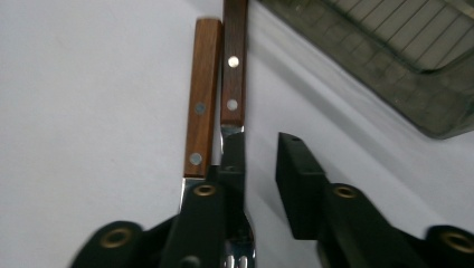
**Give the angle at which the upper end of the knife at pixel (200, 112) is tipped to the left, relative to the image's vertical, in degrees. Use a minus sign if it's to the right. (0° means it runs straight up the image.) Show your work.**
Ends: upper (209, 17); lower (192, 203)
Result: -5

